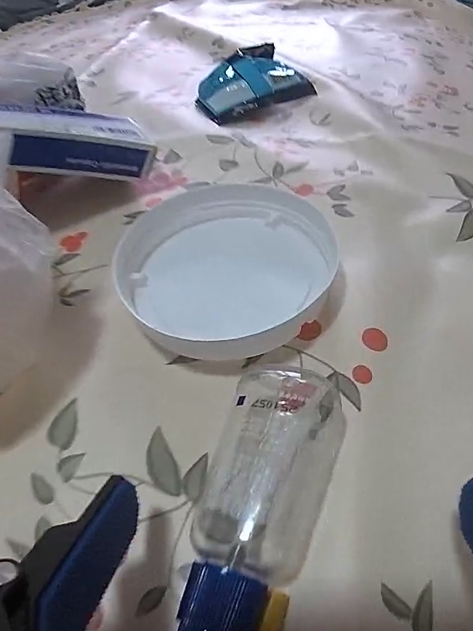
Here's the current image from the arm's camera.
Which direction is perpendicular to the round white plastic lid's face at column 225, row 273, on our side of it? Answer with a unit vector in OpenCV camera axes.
[-0.06, -0.62, -0.78]
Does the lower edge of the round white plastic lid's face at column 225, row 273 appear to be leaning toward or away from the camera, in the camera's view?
toward
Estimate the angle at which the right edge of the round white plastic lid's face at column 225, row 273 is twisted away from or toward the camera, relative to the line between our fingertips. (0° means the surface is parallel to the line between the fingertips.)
2° away
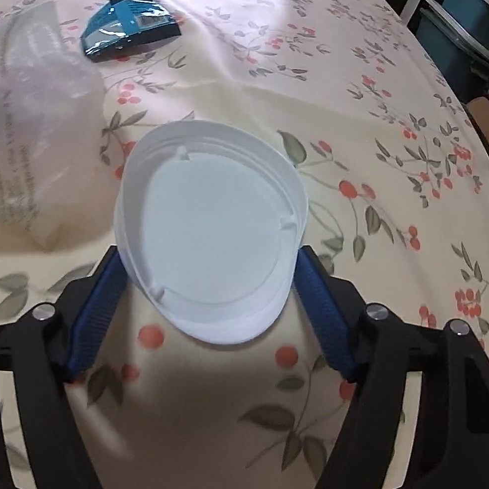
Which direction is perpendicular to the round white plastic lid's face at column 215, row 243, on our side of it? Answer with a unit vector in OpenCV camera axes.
[0.28, -0.28, -0.92]
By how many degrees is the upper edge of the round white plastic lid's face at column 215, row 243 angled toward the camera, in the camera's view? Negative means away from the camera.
-17
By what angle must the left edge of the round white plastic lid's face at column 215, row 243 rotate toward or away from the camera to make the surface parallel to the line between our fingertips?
turn it 9° away from the camera
